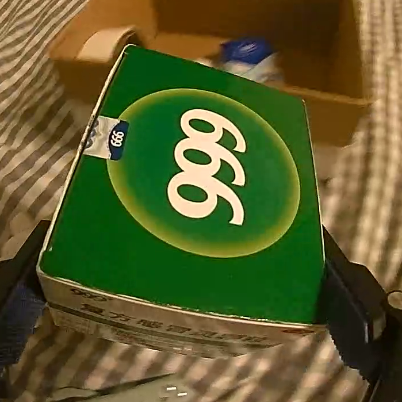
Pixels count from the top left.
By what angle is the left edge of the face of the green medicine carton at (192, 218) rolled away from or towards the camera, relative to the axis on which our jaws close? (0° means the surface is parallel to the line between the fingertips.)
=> Towards by 13°
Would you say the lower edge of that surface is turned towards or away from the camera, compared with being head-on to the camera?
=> Towards
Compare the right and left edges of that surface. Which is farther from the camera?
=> Right
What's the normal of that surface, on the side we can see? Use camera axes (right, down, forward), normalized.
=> (0.26, -0.47, -0.84)
